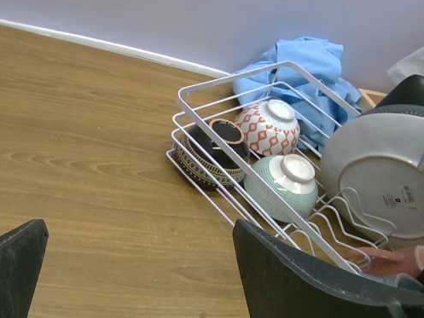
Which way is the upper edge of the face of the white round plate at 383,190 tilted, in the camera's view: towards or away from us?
towards
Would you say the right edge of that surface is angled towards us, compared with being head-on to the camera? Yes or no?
yes
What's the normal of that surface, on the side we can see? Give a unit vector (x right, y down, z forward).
(-0.69, 0.45, -0.57)
